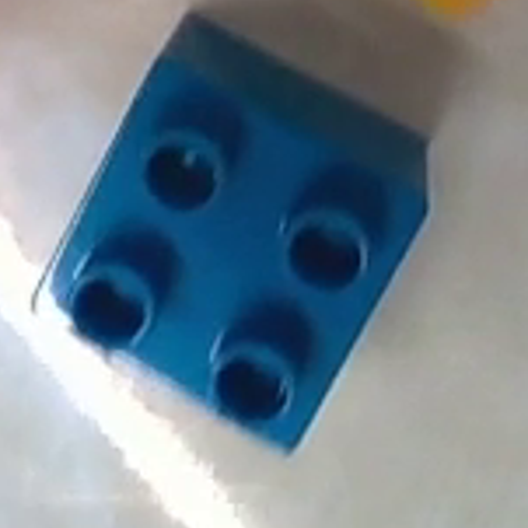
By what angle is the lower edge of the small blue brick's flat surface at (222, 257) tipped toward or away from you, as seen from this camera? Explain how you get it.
Normal (right, down, forward): [-0.08, 0.41, -0.91]
Result: Away from me by 24°.
